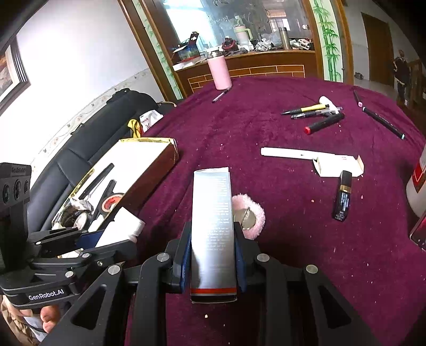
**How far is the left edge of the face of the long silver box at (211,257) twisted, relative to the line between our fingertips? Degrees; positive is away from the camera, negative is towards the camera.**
4

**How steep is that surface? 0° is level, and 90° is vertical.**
20 degrees

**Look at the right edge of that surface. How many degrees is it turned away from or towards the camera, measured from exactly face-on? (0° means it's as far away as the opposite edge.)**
towards the camera by 4 degrees

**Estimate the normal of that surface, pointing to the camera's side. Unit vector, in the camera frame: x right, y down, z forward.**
[-0.06, -0.50, -0.86]

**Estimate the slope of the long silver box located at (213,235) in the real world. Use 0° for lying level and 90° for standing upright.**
13 degrees

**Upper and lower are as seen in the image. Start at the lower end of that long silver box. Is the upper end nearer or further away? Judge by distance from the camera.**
further away

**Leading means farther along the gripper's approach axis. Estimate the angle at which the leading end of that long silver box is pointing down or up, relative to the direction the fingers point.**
up by 47 degrees

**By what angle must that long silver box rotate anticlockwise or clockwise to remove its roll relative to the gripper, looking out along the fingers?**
0 degrees

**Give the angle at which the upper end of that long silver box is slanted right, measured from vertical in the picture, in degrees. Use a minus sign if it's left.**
0

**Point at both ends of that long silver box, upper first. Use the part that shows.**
(212,167) and (213,302)

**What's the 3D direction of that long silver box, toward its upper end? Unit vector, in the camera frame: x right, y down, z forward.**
[-0.01, -0.85, 0.53]

